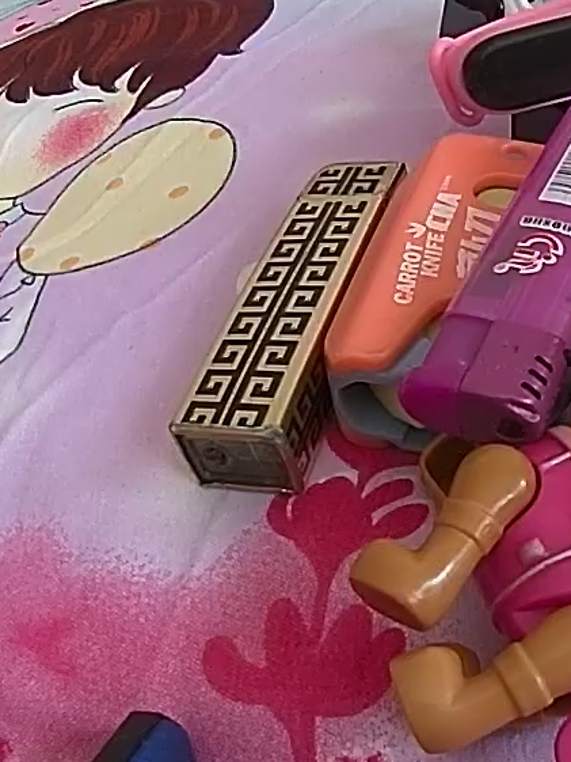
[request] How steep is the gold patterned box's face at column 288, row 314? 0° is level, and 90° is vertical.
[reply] 1 degree.
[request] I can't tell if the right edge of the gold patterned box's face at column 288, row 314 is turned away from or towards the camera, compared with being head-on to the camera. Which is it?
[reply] Towards.
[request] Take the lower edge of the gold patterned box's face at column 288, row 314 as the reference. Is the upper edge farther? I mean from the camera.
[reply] Yes.
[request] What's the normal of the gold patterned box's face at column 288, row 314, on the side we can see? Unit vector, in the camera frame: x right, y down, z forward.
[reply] [-0.26, -0.70, -0.66]
